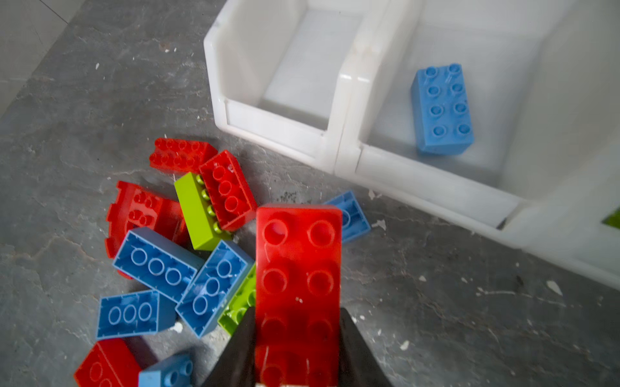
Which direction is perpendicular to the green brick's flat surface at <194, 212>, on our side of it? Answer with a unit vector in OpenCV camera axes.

[-0.18, -0.26, -0.95]

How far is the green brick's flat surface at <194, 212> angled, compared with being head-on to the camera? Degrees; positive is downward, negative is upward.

-14

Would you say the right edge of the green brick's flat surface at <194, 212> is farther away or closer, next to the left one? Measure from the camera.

closer

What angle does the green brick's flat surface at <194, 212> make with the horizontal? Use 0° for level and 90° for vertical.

0°

